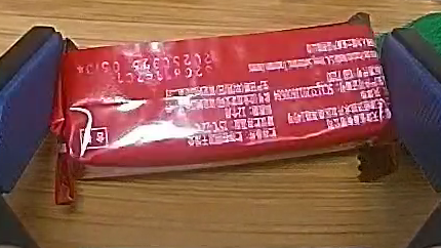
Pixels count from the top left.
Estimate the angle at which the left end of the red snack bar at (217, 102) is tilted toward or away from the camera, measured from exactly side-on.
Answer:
toward the camera by 7°
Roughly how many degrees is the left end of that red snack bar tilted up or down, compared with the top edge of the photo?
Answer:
down by 7°
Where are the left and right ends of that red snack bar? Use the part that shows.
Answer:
(48, 120) and (385, 77)
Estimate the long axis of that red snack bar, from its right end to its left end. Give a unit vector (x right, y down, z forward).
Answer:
[-0.98, 0.13, -0.12]
